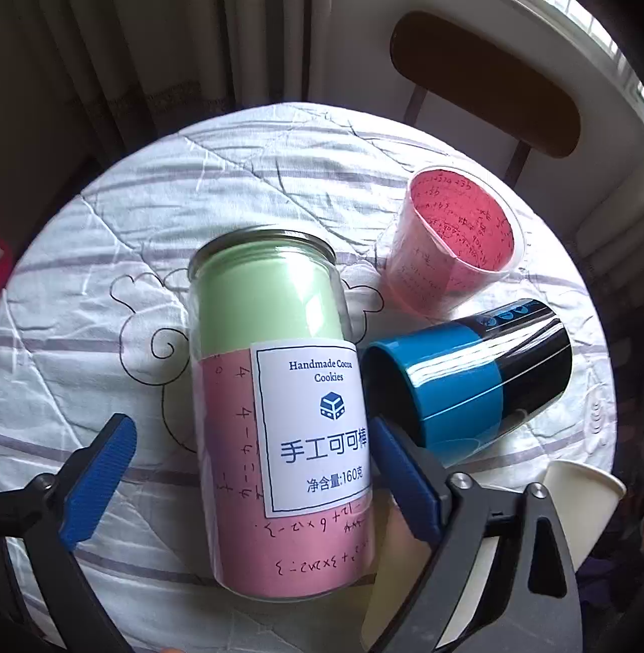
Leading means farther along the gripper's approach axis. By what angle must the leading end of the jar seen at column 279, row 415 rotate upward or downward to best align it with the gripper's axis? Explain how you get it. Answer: Ends: upper column 259, row 226; lower column 292, row 600
Axis, lower to upper (right, down, forward): [-0.15, -0.94, 0.31]
Fingers: [-0.23, -0.25, 0.94]
Result: Turn it downward by 56°.
